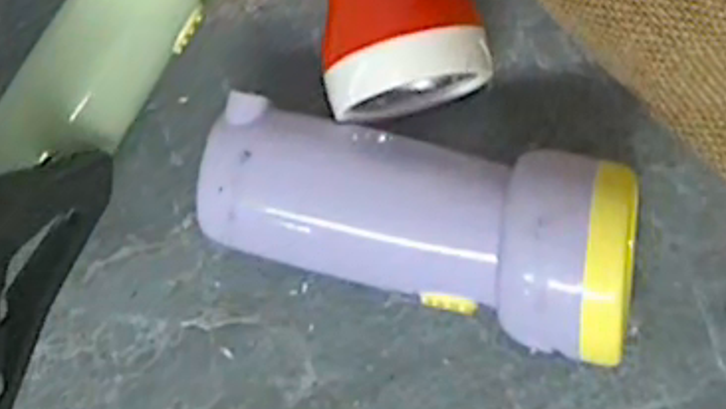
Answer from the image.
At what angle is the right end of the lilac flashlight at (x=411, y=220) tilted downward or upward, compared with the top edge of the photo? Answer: 15 degrees downward
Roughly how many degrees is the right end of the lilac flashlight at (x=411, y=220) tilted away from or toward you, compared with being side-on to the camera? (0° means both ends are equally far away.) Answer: 13 degrees toward me
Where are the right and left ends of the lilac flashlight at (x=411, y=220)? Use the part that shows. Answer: (x=629, y=277) and (x=201, y=165)
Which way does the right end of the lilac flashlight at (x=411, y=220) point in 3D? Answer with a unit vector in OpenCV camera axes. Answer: (0.94, 0.21, -0.26)
